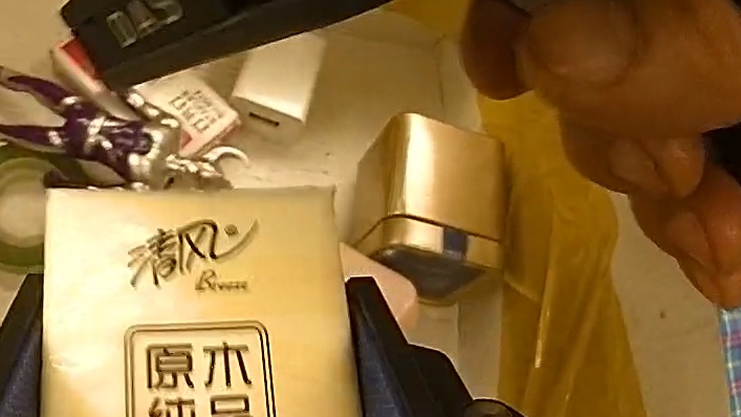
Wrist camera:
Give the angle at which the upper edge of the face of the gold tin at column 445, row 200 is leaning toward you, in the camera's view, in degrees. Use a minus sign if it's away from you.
-24
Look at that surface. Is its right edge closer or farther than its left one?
Farther.
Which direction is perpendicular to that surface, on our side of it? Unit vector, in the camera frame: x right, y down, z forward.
[0.39, -0.34, -0.86]
